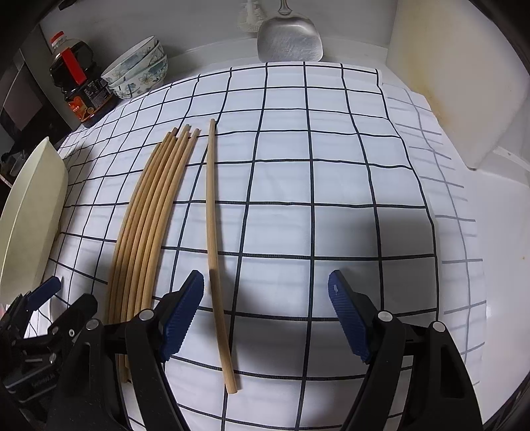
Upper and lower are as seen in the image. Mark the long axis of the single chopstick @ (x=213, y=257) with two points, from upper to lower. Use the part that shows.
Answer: (x=212, y=118) and (x=232, y=394)
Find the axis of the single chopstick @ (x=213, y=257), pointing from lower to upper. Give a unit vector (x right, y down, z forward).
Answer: [-0.15, -0.88, 0.46]
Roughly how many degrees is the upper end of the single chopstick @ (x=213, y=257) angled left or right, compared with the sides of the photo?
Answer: 4° left
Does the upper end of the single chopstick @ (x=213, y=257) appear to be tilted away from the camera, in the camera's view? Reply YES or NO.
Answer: YES
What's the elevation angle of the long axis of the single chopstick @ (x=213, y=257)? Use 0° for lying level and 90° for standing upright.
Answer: 0°
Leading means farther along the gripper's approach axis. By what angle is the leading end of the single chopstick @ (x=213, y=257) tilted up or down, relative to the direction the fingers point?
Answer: 51° up
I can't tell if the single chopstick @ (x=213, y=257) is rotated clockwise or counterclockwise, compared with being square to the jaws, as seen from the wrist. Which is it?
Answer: counterclockwise
